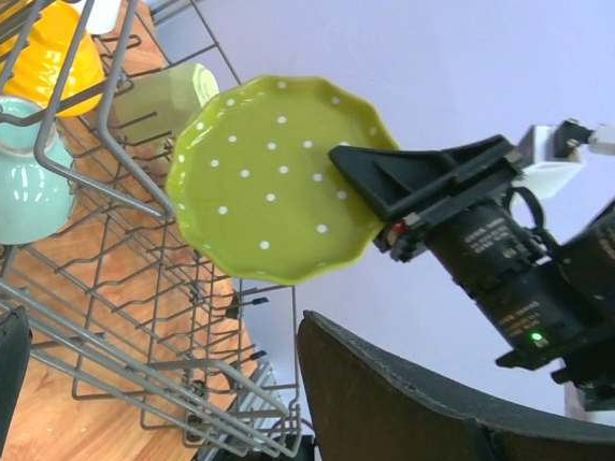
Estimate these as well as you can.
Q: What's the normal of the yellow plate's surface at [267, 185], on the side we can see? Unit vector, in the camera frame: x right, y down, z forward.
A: (0.08, -0.28, -0.96)
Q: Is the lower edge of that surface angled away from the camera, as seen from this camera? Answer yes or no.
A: No
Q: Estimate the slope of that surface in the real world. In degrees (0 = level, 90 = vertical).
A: 69 degrees
